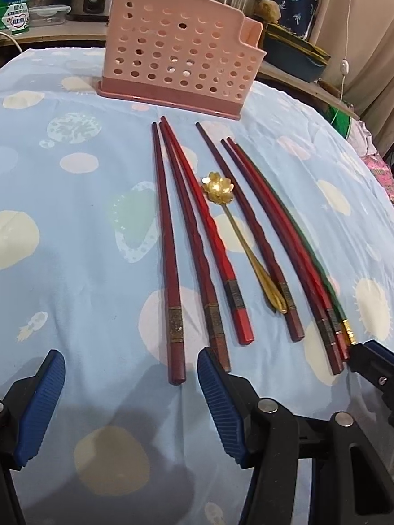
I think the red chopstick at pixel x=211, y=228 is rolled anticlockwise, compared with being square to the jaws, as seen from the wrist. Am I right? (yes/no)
yes
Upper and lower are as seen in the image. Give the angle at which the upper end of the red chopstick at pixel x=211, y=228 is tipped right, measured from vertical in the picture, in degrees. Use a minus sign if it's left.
-21
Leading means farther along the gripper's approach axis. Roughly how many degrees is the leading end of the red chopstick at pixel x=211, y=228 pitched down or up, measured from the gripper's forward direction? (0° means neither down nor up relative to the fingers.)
up by 46 deg
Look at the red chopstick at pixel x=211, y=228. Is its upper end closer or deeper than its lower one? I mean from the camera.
deeper
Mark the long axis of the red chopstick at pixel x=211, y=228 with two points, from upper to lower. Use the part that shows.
x=162, y=116 and x=247, y=344
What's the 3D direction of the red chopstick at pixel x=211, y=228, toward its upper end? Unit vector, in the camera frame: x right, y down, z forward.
x=-0.25, y=-0.84, z=0.48
